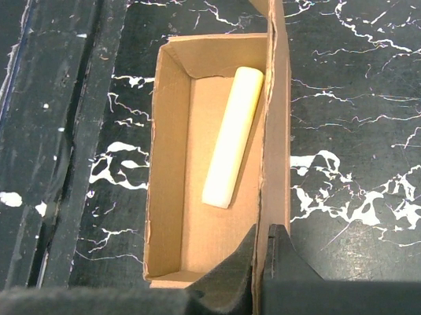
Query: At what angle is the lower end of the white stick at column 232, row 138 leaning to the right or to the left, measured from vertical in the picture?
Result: 15° to the left
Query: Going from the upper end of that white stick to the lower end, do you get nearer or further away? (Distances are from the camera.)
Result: nearer
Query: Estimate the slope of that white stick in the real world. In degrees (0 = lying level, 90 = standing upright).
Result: 4°
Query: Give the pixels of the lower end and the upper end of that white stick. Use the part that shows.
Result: column 214, row 206 and column 251, row 67
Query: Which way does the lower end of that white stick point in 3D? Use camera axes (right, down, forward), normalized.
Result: (-0.26, 0.96, -0.12)
